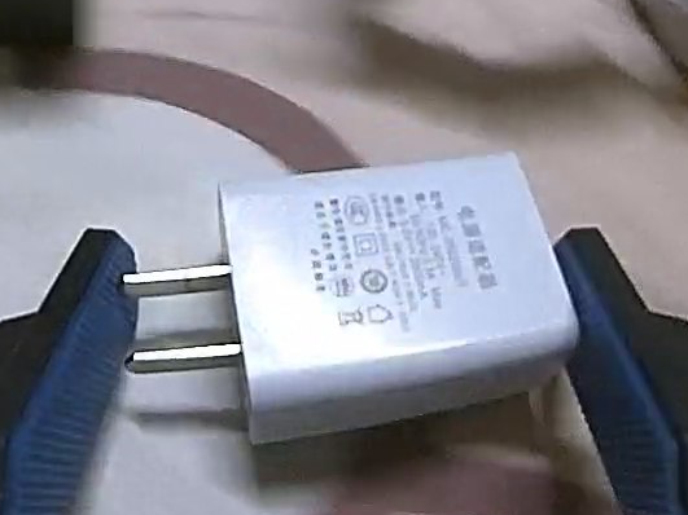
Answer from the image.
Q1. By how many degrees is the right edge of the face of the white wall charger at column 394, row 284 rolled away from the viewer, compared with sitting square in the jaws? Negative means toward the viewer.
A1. 1

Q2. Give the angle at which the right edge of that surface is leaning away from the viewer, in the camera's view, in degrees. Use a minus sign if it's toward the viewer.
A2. 6

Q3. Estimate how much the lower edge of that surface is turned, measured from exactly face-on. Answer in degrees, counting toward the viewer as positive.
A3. 25

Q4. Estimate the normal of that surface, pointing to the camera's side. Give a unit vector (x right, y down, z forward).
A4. x=0.04, y=-0.46, z=-0.89

